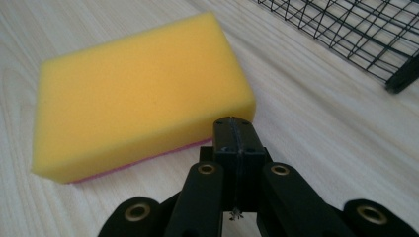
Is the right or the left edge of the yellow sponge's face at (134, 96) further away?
the left edge
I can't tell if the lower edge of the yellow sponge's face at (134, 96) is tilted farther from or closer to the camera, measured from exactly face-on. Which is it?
closer to the camera
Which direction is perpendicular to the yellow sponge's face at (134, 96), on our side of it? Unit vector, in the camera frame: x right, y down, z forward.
[-0.09, -0.42, -0.90]
